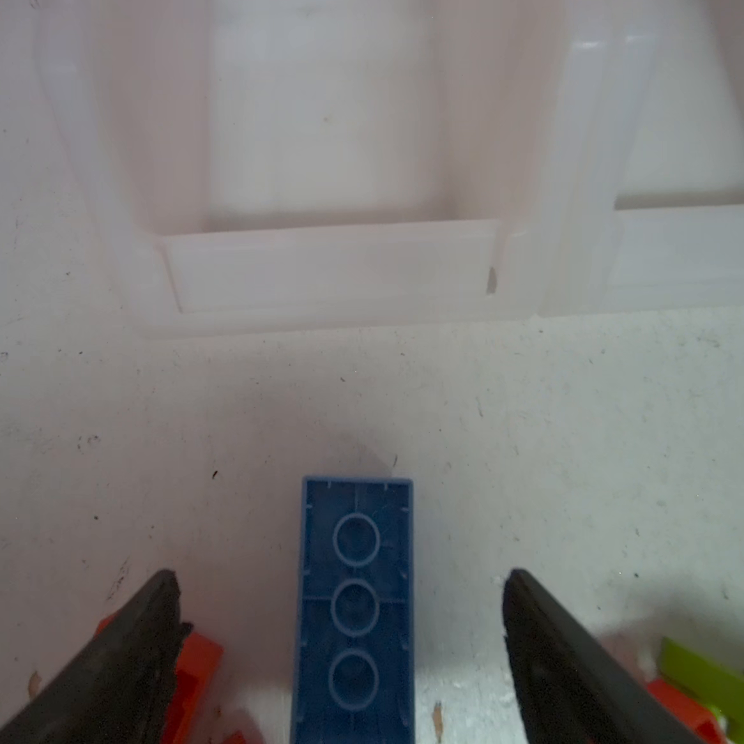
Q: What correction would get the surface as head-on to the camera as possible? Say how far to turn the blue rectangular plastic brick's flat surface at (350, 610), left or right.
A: Turn it 1 degree left
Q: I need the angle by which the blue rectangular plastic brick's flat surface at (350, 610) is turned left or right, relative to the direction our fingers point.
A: 1 degree left
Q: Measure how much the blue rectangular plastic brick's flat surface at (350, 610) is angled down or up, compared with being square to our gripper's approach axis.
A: 38 degrees up
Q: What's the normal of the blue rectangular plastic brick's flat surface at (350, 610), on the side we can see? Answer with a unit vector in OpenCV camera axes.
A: [0.07, -0.16, -0.99]
